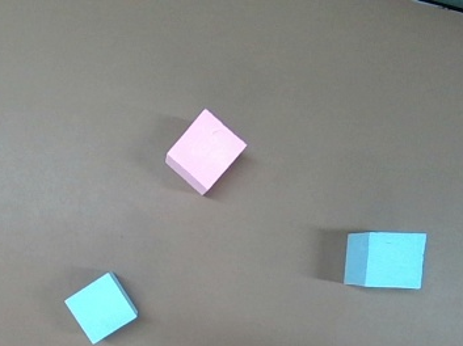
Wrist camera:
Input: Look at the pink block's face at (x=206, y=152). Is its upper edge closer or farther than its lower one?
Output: Farther.
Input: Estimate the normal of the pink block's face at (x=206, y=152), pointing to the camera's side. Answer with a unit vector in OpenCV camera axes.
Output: [0.14, -0.14, -0.98]
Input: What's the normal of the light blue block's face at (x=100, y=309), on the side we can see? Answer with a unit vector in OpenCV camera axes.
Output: [0.15, -0.15, -0.98]
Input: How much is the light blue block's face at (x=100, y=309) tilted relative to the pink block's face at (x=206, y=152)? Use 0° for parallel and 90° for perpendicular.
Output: 1°.
